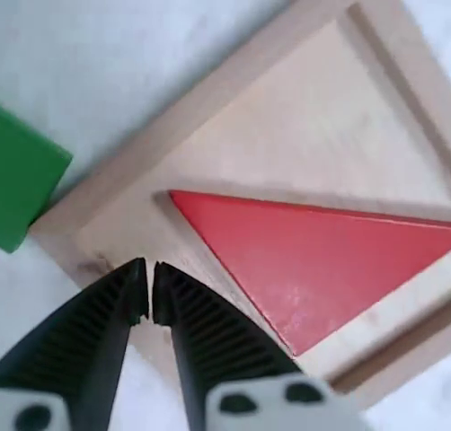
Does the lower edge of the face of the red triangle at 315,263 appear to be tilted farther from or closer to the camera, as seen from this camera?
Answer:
farther
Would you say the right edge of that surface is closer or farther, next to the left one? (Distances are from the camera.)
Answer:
farther
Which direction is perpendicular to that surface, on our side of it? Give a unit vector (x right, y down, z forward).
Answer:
[0.13, 0.24, -0.96]
